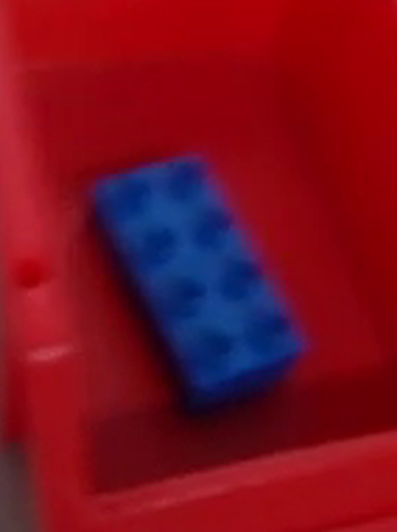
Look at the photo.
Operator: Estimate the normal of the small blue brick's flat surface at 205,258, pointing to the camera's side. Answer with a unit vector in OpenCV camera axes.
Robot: x=0.17, y=-0.49, z=-0.86
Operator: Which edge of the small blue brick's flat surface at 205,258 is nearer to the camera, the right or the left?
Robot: left
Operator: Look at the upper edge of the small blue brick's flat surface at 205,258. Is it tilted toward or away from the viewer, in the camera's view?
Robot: away
